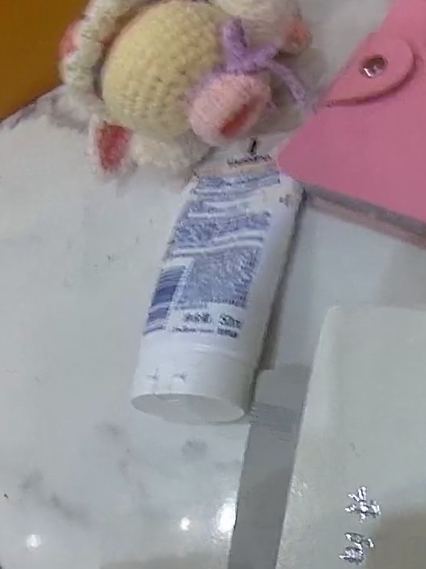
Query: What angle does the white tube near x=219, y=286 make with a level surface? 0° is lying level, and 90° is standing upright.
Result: 9 deg
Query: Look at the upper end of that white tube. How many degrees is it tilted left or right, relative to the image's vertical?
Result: 15 deg right
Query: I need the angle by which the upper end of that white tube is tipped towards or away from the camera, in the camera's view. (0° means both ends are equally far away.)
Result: 28 deg away
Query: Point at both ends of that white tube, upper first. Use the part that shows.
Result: x=261, y=151 and x=186, y=424
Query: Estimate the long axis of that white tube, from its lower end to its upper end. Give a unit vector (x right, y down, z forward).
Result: x=0.22, y=-0.86, z=0.45
